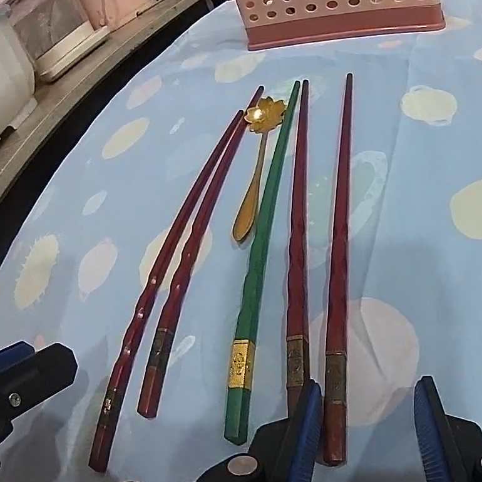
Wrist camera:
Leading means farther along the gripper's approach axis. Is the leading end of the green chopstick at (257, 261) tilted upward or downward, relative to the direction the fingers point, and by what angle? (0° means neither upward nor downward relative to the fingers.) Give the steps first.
Ends: upper (298, 81); lower (234, 444)
Axis, lower to upper (right, down, forward): [0.17, -0.79, 0.59]
Fingers: [0.31, -0.12, 0.94]
Result: 45 deg up
